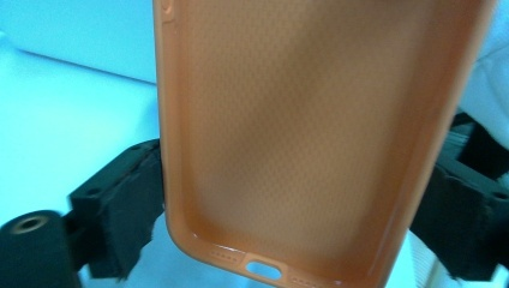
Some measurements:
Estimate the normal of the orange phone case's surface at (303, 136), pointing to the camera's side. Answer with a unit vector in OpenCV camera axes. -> x=-0.25, y=0.30, z=-0.92
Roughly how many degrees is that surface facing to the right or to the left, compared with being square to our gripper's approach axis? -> to the left by 15°
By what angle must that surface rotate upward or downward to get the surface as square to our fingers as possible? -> turn it upward by 1°
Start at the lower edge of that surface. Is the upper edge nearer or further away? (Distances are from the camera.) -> nearer
